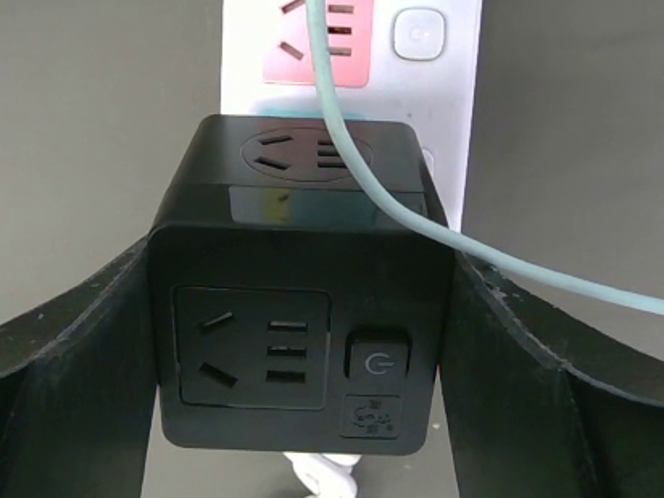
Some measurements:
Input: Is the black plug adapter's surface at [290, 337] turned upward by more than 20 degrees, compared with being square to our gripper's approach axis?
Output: Yes.
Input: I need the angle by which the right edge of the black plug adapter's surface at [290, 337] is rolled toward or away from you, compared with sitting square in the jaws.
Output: 0 degrees.
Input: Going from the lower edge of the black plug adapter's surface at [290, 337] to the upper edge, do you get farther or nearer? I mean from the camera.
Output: Nearer.
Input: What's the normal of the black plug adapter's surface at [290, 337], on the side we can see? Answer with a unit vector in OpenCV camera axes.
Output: x=0.02, y=0.48, z=-0.88
